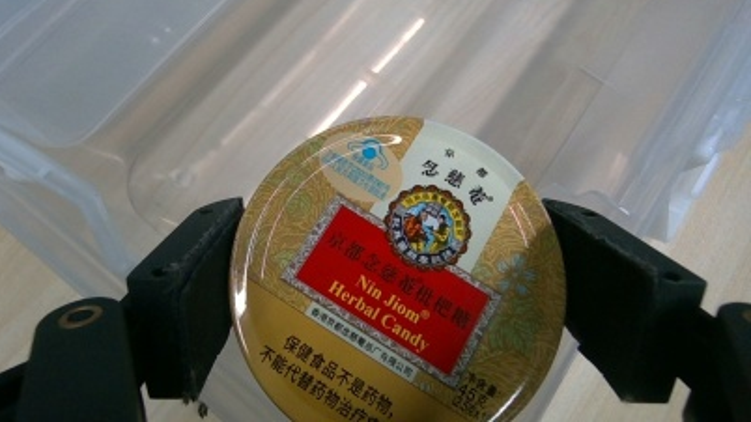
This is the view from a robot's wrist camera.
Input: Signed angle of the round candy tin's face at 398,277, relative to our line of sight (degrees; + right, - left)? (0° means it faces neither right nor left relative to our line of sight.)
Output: 7
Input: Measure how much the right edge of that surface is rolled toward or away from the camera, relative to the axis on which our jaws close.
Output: 1 degree away
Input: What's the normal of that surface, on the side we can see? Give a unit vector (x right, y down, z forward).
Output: x=0.06, y=-0.12, z=-0.99
